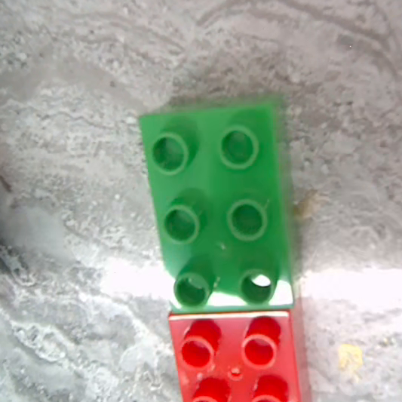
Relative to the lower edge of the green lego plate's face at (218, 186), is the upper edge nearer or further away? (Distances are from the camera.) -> nearer
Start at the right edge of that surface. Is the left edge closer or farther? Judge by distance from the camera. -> farther
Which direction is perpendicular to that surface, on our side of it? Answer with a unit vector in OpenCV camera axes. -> x=-0.27, y=0.31, z=-0.91
